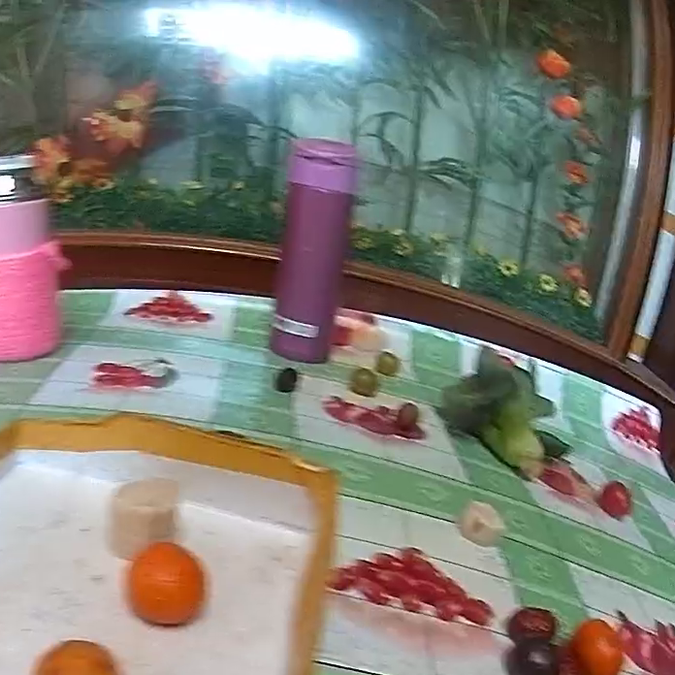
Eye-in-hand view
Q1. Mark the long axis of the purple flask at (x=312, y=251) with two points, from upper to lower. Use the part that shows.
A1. (x=326, y=138) and (x=294, y=366)

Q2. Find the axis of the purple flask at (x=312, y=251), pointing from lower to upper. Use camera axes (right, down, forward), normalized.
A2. x=0.22, y=-0.94, z=-0.27

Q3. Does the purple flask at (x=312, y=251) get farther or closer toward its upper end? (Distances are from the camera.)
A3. Closer

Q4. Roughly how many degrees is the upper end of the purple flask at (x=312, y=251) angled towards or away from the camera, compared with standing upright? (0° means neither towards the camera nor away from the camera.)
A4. 0 degrees

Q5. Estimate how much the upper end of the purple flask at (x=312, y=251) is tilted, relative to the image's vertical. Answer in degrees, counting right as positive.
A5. 8

